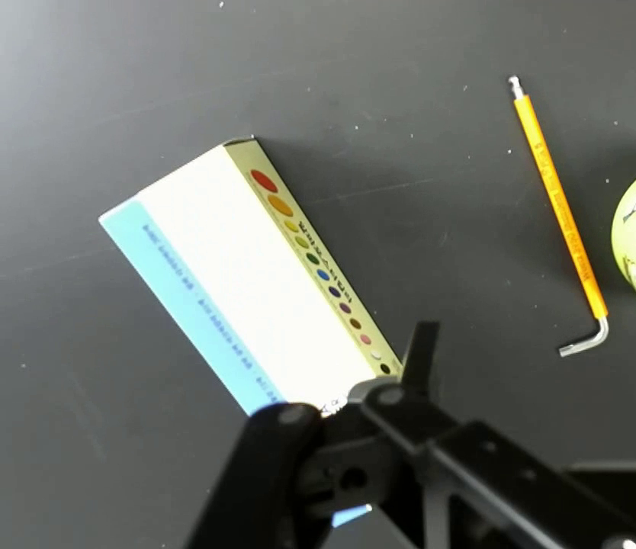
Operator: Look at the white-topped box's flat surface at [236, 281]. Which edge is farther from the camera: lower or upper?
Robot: The lower edge
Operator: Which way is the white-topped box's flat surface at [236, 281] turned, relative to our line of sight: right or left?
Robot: Left
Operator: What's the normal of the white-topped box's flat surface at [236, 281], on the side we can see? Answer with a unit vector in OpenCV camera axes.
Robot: [-0.25, 0.36, -0.90]
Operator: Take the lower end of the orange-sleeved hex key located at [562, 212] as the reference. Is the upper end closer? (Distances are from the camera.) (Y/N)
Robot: Y
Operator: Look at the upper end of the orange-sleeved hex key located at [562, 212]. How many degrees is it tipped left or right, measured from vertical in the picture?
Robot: 20 degrees left
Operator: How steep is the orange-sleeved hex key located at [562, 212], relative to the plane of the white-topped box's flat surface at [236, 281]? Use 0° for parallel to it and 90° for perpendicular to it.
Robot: 3 degrees
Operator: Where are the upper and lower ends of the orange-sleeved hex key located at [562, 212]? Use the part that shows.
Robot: [512, 76] and [611, 343]
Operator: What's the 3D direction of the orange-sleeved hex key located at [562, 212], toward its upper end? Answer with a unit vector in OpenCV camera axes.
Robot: [-0.45, -0.88, -0.17]
